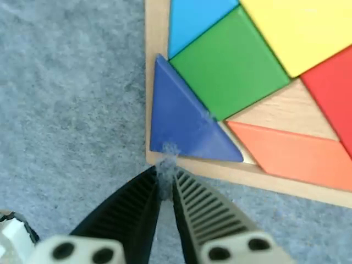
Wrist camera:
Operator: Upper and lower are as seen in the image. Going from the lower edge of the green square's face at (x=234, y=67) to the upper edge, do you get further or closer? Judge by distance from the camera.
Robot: Closer
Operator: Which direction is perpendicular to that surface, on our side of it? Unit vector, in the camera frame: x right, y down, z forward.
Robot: x=-0.22, y=0.51, z=-0.83
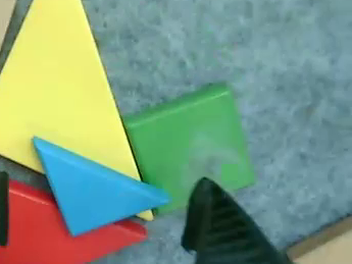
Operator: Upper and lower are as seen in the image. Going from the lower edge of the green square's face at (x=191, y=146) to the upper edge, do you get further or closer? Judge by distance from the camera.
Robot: Closer
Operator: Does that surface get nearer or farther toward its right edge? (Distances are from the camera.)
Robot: Farther
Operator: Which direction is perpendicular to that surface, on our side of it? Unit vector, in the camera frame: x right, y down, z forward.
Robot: x=0.27, y=0.28, z=-0.92
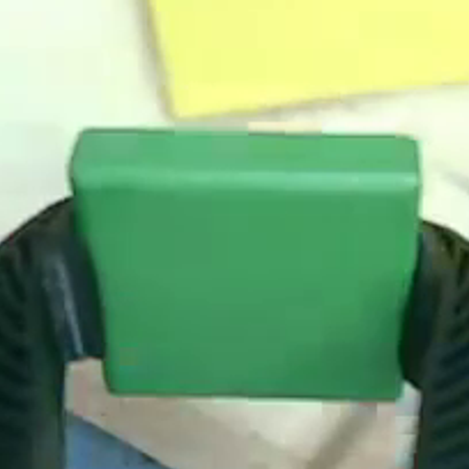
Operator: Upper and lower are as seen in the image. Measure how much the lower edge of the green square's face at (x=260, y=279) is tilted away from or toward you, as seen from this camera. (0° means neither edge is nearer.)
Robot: Away by 43 degrees
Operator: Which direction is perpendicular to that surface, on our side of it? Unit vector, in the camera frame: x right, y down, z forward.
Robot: x=-0.08, y=0.65, z=-0.76
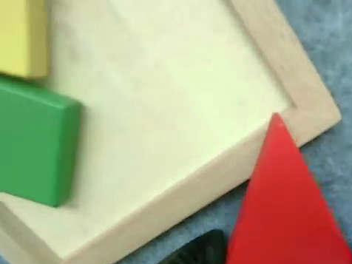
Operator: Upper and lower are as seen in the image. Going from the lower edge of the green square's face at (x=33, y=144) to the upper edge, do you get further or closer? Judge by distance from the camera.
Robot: Closer
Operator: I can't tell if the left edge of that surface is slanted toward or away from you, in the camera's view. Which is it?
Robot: Away
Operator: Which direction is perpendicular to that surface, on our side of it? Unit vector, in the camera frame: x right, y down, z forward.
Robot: x=-0.22, y=0.24, z=-0.95
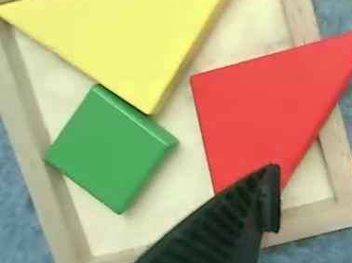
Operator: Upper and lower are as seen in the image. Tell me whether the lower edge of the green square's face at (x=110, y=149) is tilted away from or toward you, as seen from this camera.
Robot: Away
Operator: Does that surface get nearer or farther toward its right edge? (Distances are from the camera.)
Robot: Nearer
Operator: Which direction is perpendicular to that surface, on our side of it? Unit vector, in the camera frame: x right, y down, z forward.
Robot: x=-0.36, y=0.20, z=-0.91
